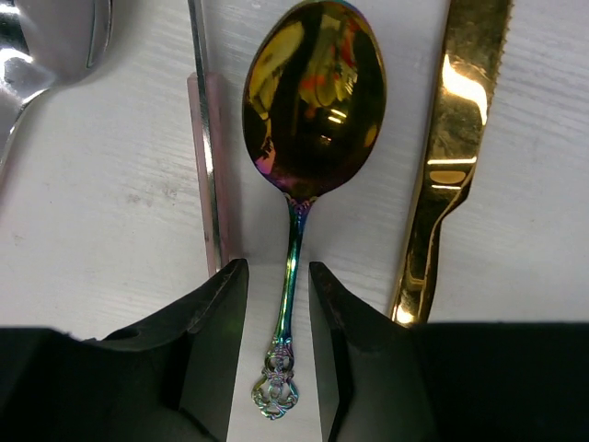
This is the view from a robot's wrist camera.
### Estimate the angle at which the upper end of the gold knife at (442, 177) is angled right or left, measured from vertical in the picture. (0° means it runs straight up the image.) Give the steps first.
Ends: upper (486, 0); lower (403, 325)
Result: 14 deg right.

